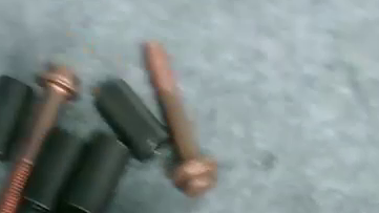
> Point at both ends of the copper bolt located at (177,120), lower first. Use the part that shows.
(202,194) and (150,40)
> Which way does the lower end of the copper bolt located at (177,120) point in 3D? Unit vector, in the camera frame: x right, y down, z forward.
(0.30, 0.80, -0.52)
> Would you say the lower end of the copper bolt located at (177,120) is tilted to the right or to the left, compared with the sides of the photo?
To the right.
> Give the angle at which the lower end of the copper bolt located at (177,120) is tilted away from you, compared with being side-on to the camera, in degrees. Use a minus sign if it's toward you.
-31
